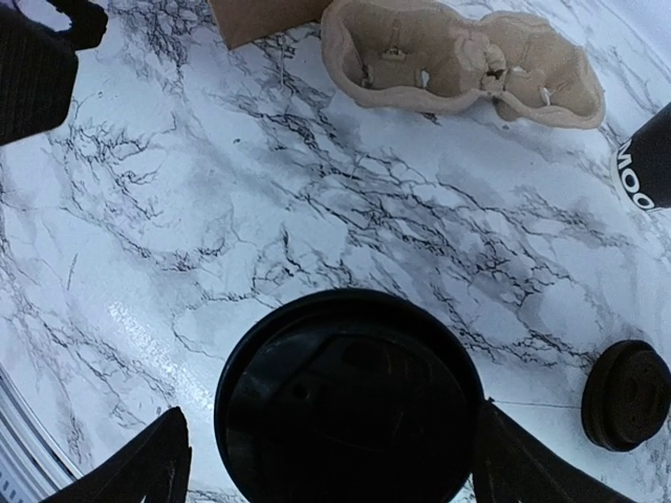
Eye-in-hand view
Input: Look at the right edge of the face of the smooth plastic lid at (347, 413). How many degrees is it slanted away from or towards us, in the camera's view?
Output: 3 degrees away from us.
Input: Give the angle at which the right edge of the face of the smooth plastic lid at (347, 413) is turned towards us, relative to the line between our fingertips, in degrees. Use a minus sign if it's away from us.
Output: 0
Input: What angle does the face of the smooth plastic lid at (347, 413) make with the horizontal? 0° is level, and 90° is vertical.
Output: 4 degrees.
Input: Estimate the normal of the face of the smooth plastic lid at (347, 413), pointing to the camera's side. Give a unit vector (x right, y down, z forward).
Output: [0.02, -0.09, -1.00]
